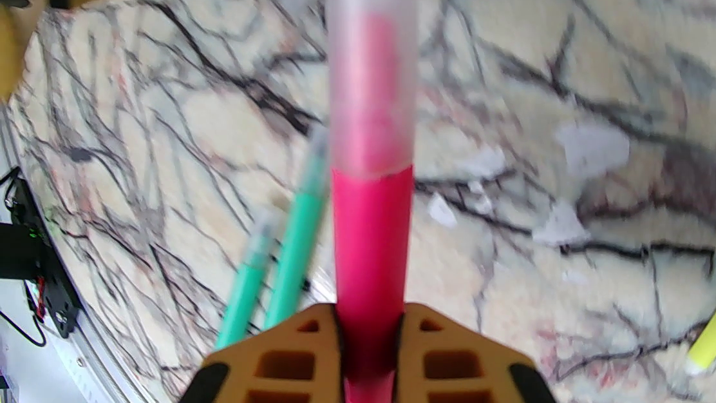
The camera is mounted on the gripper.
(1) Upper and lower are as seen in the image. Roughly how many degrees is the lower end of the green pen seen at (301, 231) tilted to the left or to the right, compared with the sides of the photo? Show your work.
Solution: Ends: lower (275, 332); upper (329, 127)
Result: Left by 15 degrees.
